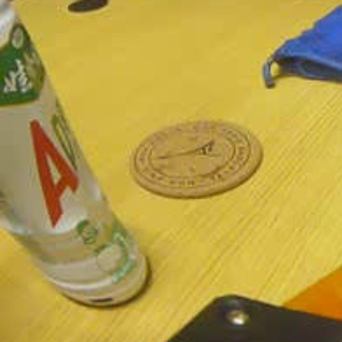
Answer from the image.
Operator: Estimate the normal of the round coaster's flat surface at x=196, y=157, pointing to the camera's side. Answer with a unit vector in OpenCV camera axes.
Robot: [-0.30, -0.76, -0.57]
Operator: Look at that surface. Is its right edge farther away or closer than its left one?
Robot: closer
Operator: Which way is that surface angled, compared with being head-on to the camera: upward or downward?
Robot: upward
